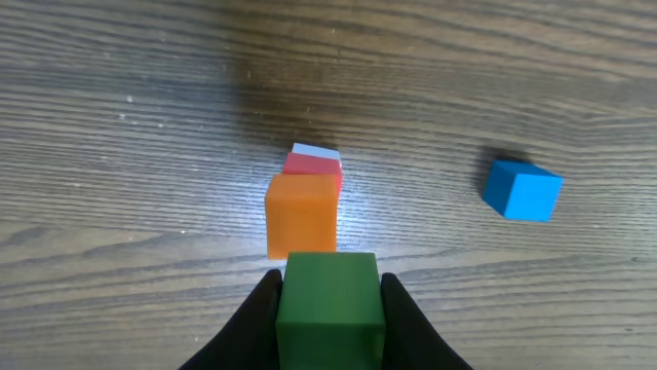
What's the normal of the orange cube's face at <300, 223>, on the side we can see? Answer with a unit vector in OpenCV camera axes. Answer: x=0.03, y=0.23, z=-0.97
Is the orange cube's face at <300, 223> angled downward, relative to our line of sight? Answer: yes
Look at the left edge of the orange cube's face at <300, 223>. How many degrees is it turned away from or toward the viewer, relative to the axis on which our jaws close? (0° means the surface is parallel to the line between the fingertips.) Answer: toward by 2°
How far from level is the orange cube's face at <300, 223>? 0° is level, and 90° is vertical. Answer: 5°
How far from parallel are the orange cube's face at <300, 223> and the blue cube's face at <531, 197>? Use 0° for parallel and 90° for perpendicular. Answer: 5°
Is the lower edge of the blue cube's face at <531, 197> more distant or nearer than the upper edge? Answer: more distant
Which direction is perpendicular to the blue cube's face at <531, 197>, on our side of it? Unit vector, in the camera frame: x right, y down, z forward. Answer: x=0.01, y=0.31, z=-0.95
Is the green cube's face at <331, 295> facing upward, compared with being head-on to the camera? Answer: yes
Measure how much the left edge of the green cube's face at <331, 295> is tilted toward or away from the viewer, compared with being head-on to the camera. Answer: toward by 3°
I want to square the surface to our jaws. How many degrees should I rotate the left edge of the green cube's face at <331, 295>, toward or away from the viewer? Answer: 0°
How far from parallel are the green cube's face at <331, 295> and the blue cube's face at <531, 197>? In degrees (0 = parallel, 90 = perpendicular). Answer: 78°
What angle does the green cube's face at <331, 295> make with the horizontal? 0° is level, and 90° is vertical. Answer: 78°
